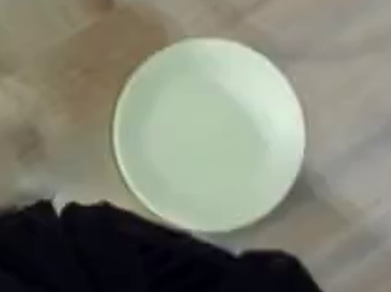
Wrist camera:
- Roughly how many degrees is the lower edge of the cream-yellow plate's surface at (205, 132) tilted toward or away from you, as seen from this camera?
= 6° toward
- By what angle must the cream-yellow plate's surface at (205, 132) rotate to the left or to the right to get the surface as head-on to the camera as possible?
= Turn it 25° left
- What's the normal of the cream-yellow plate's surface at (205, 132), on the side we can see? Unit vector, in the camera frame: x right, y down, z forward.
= x=0.41, y=-0.08, z=-0.91
